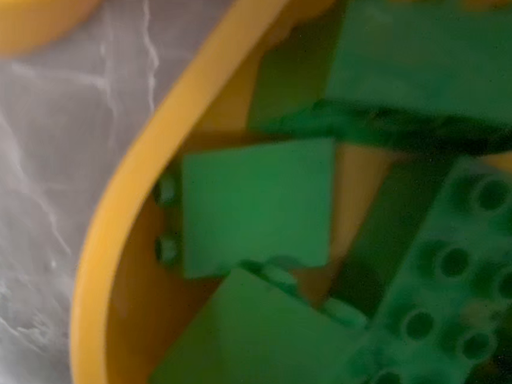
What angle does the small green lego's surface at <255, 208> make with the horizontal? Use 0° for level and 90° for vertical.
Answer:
1 degree
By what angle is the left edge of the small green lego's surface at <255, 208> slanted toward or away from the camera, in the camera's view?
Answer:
29 degrees toward the camera
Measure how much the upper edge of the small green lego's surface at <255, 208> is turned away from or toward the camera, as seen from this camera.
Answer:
3 degrees toward the camera
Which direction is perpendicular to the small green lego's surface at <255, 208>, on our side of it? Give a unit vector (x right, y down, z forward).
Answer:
[0.49, 0.01, -0.87]
